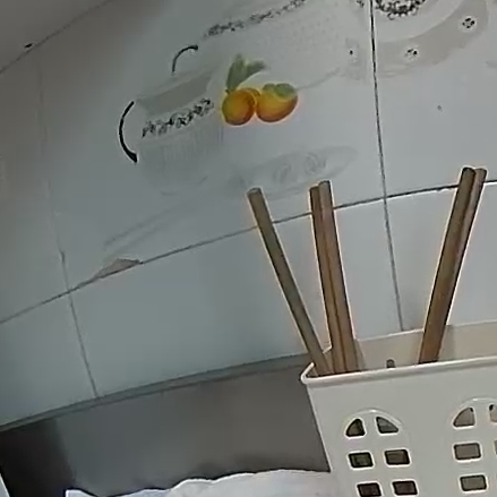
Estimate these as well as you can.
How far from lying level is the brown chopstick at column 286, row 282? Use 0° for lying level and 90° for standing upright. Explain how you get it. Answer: Ends: upper column 252, row 188; lower column 325, row 374
Axis, lower to upper (right, down, forward): x=-0.37, y=-0.79, z=-0.49
Up: x=-0.24, y=-0.97, z=-0.07
Result: 62 degrees.
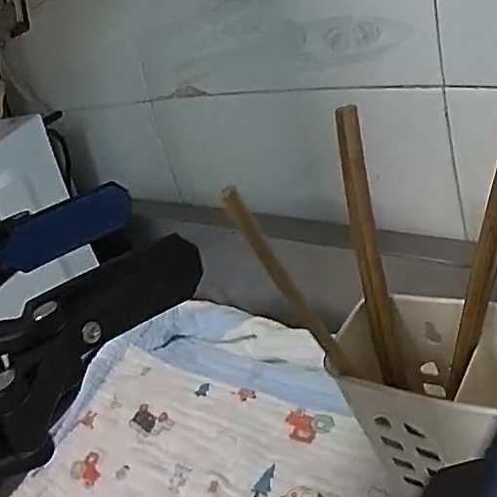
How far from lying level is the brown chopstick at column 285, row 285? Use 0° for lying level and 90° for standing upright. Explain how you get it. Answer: Ends: lower column 353, row 377; upper column 224, row 188
Axis, upper to lower (right, down, forward): x=0.50, y=0.69, z=0.52
Up: x=-0.35, y=-0.82, z=-0.45
Result: 78 degrees.
